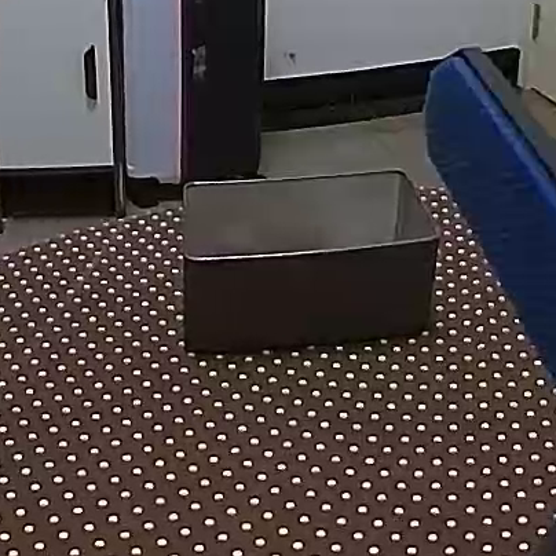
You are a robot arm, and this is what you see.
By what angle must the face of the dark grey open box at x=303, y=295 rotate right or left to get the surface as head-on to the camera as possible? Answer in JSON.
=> {"turn": "left", "degrees": 11}
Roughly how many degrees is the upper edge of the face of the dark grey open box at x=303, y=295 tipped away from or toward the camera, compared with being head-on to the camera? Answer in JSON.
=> {"direction": "toward", "degrees": 35}
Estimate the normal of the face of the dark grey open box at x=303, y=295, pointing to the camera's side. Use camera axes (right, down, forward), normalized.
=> x=0.12, y=0.55, z=-0.83
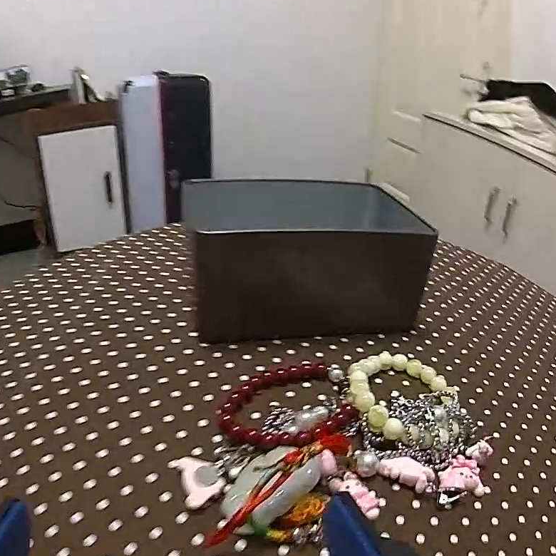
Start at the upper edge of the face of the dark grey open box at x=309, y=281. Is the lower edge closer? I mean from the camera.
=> no
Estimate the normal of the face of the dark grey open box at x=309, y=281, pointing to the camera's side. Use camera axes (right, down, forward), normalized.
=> x=0.25, y=0.48, z=-0.84
